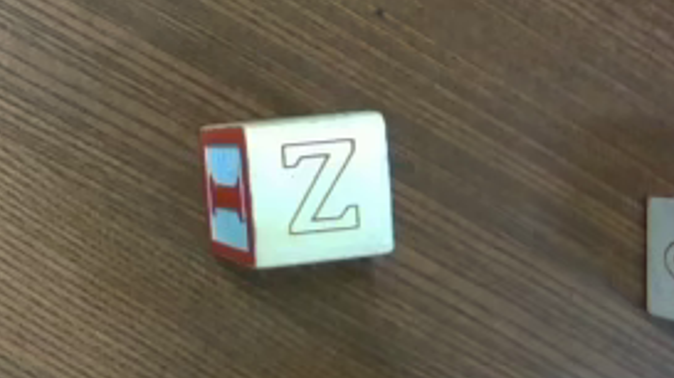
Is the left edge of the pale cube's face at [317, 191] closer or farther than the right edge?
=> Closer
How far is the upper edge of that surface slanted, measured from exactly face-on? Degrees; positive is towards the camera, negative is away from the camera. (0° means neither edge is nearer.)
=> 5
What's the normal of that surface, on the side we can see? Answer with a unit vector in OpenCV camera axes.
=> [0.43, 0.07, -0.90]
